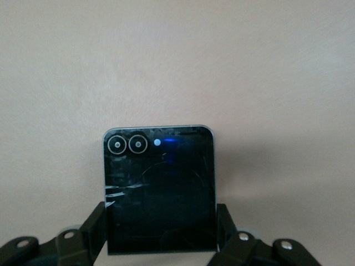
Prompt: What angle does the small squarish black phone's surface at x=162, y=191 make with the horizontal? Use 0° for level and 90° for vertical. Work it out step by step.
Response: Normal (right, down, forward): (0.01, -0.06, -1.00)
Up: (0.01, 0.02, -1.00)
Result: 4 degrees

